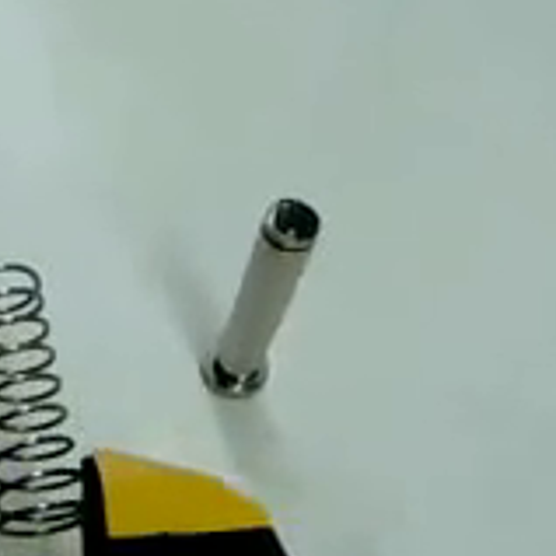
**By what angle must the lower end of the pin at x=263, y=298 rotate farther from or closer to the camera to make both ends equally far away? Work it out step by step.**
Ends: lower x=225, y=396; upper x=298, y=199
Axis, upper to lower (right, down, forward): x=-0.22, y=0.61, z=0.76
Result: turn it 53 degrees closer to the camera

